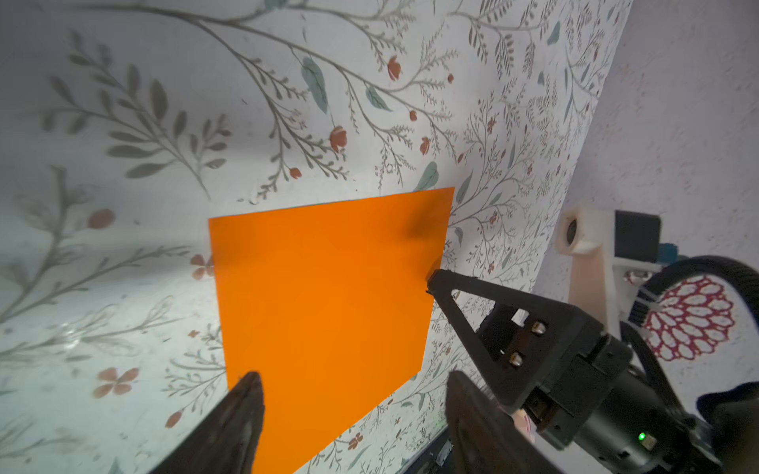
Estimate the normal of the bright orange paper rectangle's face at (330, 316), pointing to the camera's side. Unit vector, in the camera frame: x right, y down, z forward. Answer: [0.69, 0.31, -0.65]
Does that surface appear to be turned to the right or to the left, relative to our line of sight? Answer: Right
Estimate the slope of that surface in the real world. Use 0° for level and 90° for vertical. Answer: 0 degrees
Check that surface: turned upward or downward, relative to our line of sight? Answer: Down
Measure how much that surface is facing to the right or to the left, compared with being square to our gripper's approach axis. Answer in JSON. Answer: {"direction": "right", "degrees": 39}
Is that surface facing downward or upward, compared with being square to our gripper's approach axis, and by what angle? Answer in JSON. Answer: {"direction": "up", "degrees": 3}
